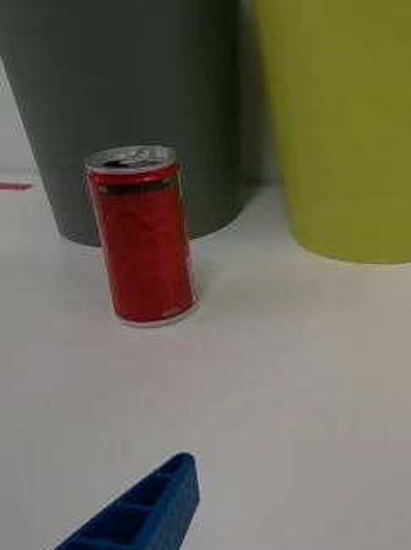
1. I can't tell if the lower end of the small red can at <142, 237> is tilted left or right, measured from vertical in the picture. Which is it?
right
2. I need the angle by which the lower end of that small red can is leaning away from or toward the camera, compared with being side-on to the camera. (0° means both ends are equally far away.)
away by 22°
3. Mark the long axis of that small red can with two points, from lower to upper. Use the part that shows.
<155, 325> and <128, 146>
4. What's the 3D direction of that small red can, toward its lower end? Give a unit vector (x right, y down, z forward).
(0.10, 0.90, 0.42)
